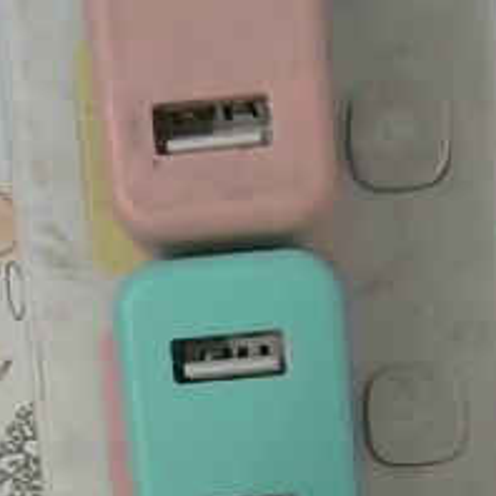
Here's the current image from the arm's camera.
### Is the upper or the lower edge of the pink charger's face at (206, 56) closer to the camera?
lower

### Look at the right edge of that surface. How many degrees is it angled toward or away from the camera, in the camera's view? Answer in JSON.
{"direction": "toward", "degrees": 6}

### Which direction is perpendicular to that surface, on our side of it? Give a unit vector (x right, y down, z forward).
[-0.07, -0.14, -0.99]

